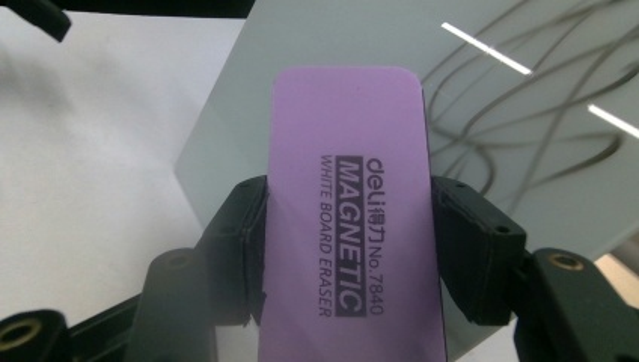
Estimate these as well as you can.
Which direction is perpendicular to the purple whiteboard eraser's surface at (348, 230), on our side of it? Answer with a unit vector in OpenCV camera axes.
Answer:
(-0.02, -0.27, -0.96)
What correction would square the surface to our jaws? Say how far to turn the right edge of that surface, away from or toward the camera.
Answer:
Turn it 2° away from the camera
